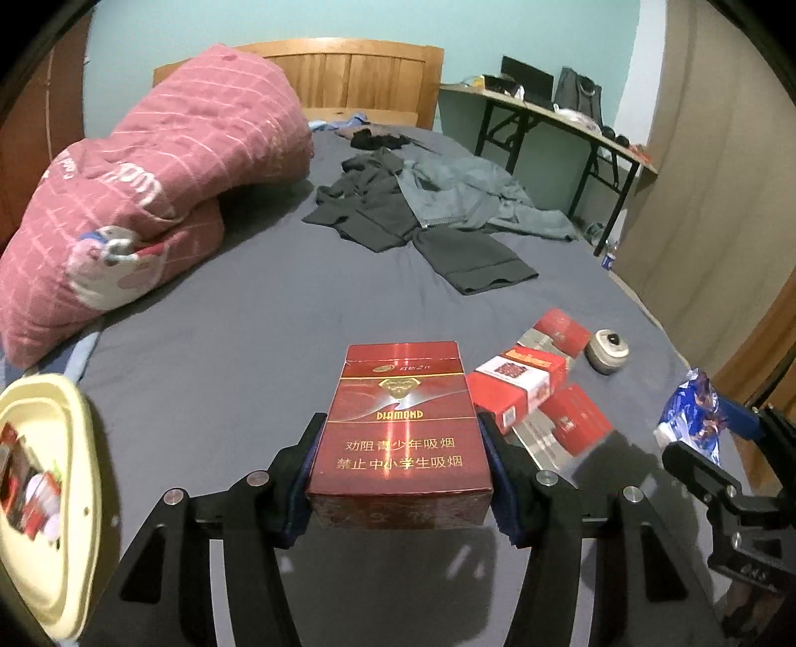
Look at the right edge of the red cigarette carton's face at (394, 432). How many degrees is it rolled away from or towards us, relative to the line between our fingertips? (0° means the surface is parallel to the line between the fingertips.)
towards by 5 degrees
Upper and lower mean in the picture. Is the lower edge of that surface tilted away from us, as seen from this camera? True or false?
false
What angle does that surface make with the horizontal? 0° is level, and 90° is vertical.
22 degrees
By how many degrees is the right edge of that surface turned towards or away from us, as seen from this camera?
towards by 7 degrees
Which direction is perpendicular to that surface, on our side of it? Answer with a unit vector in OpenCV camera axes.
(-0.08, -0.91, -0.42)
